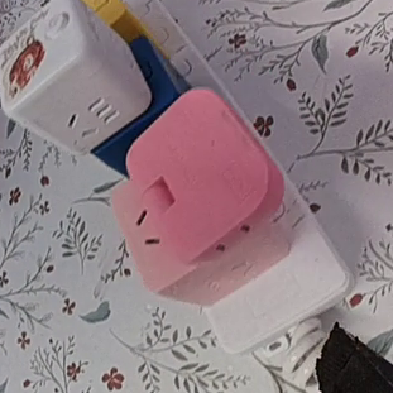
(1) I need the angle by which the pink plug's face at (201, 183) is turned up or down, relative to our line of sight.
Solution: up by 15°
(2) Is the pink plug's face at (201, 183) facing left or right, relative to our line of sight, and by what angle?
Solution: left by 35°
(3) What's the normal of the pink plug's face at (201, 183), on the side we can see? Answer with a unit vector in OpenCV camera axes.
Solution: x=-0.57, y=-0.20, z=-0.80
